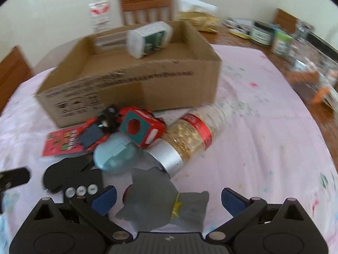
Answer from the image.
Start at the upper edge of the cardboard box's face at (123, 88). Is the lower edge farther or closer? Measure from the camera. Farther
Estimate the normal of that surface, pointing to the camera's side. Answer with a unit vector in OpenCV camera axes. [0.12, 0.76, -0.64]
